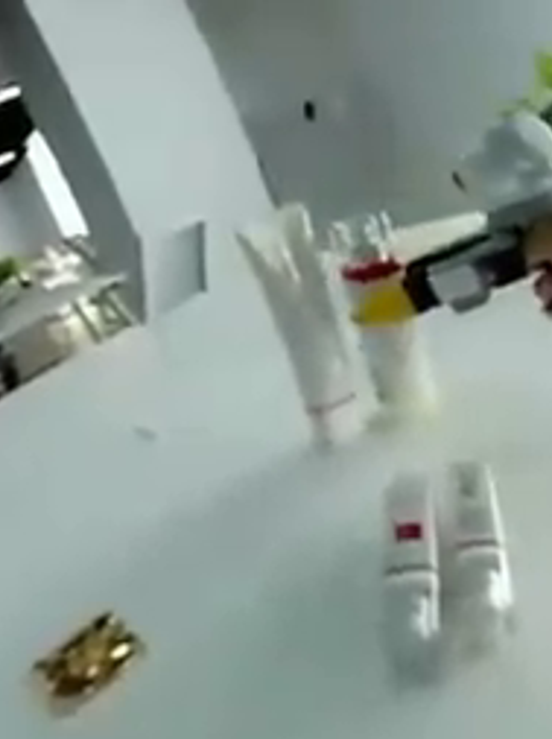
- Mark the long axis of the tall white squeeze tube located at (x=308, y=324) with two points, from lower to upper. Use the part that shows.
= (x=343, y=442) and (x=269, y=210)
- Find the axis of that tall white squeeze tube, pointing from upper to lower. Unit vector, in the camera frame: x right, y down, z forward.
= x=0.29, y=0.91, z=0.29
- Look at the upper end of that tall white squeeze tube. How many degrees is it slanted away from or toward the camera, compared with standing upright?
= away from the camera by 2 deg
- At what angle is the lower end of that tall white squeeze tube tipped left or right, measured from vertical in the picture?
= right by 18 deg
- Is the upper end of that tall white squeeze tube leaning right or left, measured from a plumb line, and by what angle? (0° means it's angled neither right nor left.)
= 0 deg
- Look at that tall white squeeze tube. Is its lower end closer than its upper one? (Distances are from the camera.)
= no
